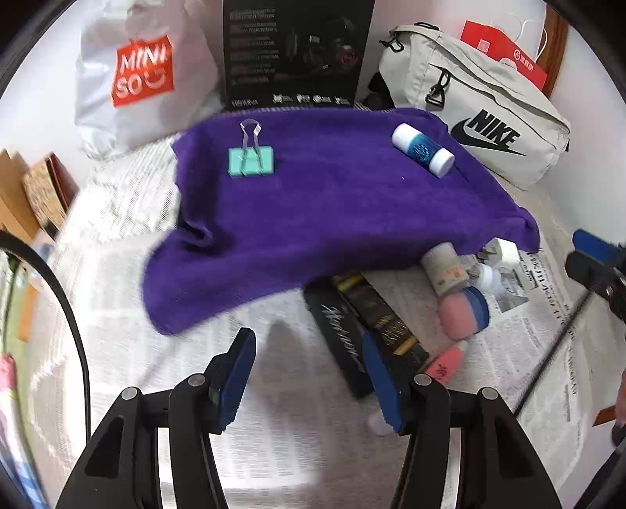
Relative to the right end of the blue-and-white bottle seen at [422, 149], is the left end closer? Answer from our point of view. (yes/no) no
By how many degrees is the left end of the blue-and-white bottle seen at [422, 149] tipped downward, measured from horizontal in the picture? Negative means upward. -36
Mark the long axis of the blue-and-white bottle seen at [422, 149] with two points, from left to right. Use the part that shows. [394, 130] and [449, 170]
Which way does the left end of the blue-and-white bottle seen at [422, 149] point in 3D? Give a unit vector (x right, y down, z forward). x=-0.59, y=-0.70, z=0.41
